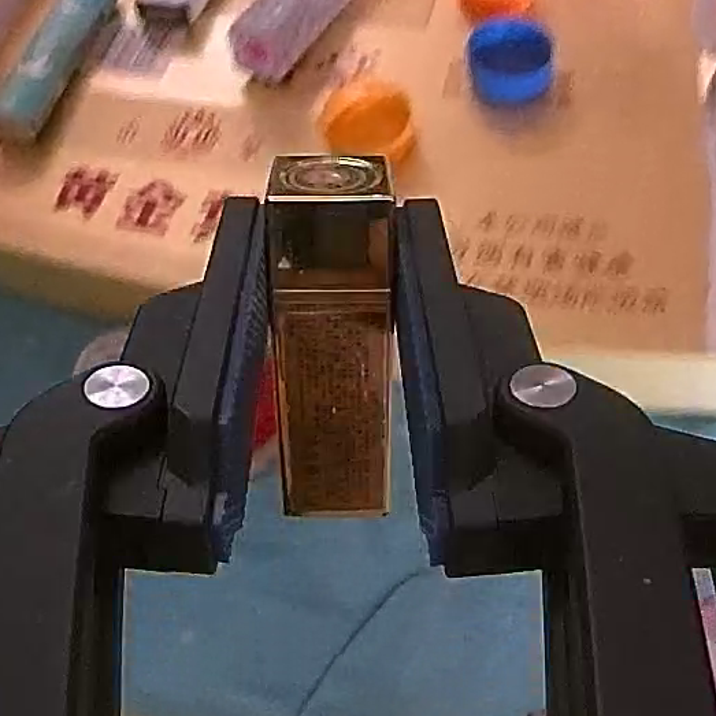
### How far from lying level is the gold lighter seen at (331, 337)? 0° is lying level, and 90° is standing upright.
36°

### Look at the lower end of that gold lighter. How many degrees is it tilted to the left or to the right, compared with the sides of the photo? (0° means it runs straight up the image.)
2° right

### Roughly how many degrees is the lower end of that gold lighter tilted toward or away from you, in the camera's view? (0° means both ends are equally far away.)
8° away

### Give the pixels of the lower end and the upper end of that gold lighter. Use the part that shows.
(337, 518) and (325, 154)

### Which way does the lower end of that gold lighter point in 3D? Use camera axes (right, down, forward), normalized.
x=0.03, y=0.99, z=0.16

